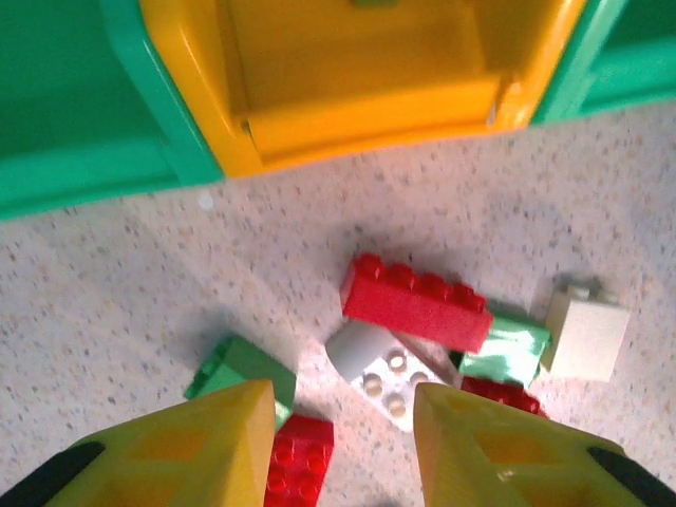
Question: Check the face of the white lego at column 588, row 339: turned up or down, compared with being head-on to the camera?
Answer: Down

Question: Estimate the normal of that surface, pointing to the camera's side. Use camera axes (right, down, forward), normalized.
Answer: (0.04, 0.20, -0.98)

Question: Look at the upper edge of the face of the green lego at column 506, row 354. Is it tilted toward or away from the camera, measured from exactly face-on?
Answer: Toward

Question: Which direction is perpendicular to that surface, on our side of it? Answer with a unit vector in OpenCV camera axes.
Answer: (0.06, 0.27, -0.96)

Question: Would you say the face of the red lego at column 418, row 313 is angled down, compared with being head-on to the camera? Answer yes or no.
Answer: Yes

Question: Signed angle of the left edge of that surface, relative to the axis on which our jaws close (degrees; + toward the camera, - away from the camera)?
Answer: 3

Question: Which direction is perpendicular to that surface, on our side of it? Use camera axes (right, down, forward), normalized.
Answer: (0.03, 0.20, -0.98)

